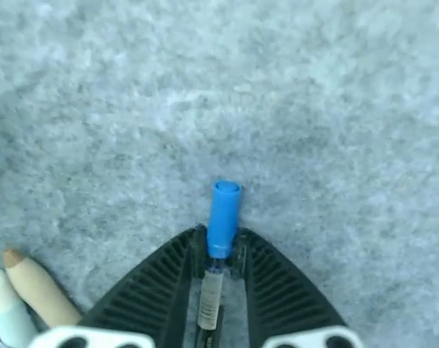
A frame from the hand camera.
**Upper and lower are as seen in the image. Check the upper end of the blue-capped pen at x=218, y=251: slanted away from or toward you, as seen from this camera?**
Toward.

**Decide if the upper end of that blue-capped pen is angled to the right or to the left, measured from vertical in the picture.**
Right.

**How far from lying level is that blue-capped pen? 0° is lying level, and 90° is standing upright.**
7°.

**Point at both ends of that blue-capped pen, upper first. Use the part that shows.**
x=229, y=181 and x=204, y=331

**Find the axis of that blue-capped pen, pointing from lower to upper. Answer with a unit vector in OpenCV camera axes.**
x=0.14, y=-0.93, z=-0.33

